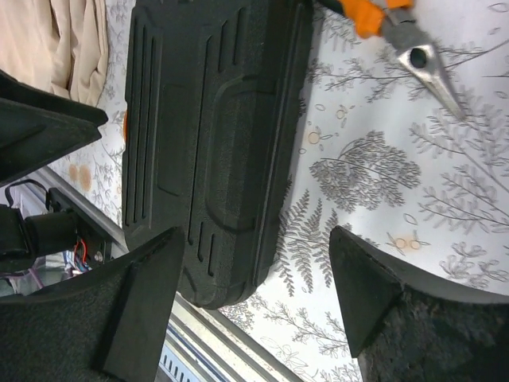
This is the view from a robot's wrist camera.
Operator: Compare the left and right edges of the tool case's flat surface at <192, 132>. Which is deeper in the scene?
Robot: left
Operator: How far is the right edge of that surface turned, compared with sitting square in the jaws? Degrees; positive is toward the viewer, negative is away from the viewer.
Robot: 37
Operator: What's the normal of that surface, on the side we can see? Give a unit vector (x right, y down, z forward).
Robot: x=-0.62, y=0.12, z=-0.78
